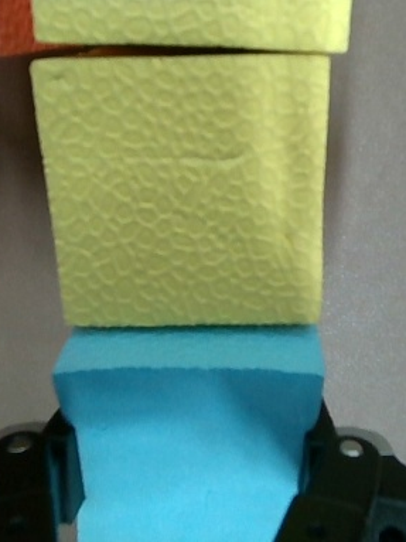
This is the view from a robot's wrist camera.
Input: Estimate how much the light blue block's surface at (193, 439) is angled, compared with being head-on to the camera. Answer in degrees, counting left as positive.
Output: 7
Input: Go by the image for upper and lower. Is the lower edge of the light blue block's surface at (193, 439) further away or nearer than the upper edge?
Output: Further away
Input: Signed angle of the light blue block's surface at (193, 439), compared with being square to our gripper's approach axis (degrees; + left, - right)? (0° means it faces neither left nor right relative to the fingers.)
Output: 2
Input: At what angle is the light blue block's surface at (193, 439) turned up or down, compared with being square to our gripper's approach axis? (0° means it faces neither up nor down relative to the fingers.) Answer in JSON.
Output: {"direction": "down", "degrees": 15}
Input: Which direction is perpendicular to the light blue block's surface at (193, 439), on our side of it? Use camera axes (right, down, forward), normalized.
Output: x=-0.09, y=0.44, z=-0.89
